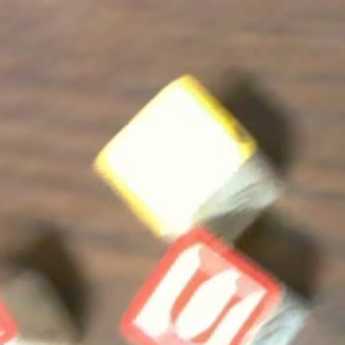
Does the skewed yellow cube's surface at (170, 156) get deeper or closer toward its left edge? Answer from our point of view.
Deeper
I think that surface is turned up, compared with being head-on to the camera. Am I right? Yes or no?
Yes
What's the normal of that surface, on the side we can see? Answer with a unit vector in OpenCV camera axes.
(-0.49, -0.27, -0.83)
